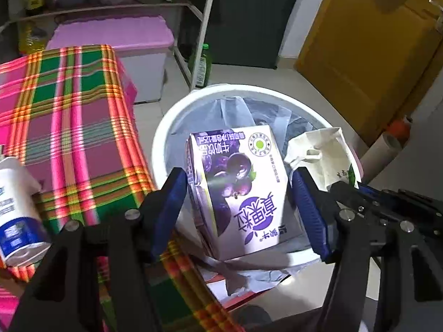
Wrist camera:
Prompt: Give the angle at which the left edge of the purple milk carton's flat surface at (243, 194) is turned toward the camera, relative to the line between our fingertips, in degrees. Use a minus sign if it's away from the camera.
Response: 12

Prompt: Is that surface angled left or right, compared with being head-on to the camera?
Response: Right

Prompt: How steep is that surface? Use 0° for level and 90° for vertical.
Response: 27°

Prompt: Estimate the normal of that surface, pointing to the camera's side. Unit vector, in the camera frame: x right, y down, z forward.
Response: (0.15, -0.11, -0.98)

